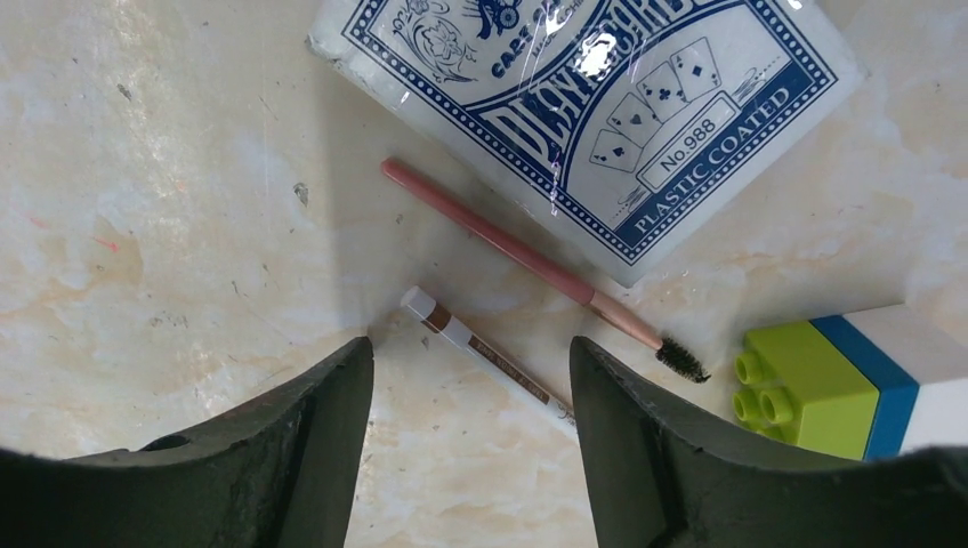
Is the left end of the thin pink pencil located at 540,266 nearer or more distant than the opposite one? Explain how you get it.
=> Ends: left 382,163; right 708,375
Axis, right to left (right, down, forward): x=-0.81, y=-0.50, z=-0.29
Result: Nearer
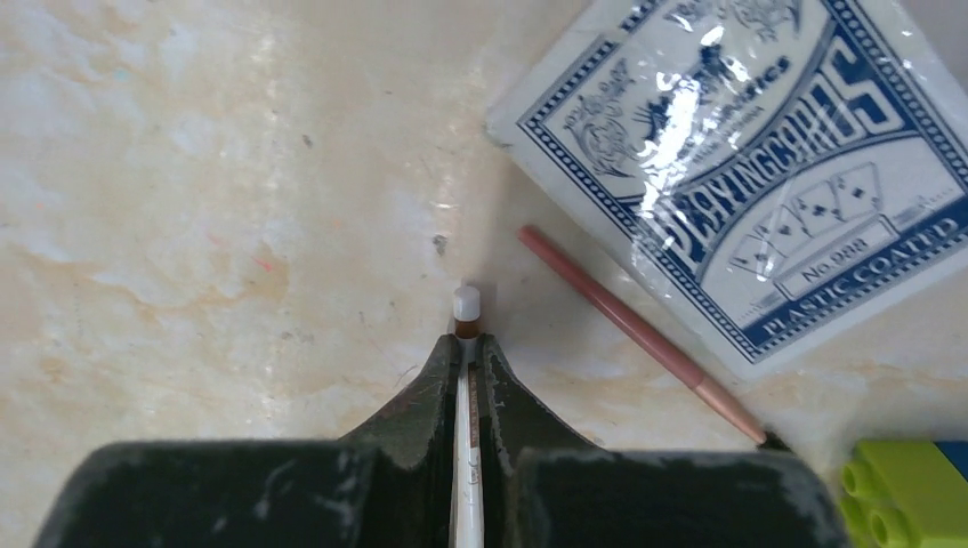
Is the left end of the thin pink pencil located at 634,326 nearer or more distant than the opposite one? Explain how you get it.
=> Ends: left 520,229; right 767,440
Axis, right to left (right, down, forward): x=-0.76, y=-0.63, z=-0.16
Result: Nearer
